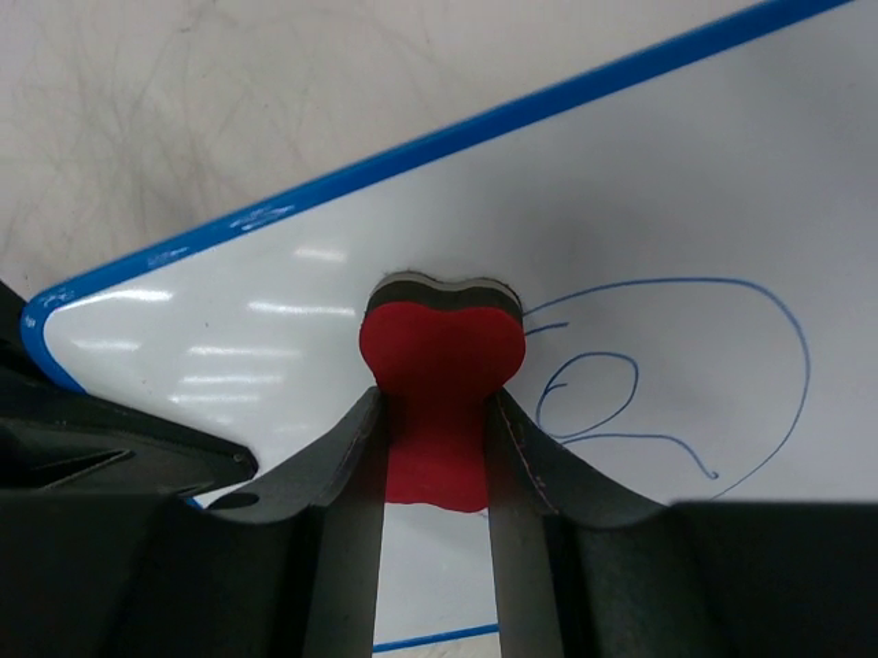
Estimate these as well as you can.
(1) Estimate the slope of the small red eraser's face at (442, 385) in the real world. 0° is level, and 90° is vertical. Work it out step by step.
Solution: Normal (right, down, forward): x=-0.03, y=0.54, z=-0.84
Up: x=-0.21, y=-0.03, z=-0.98
Result: 36°
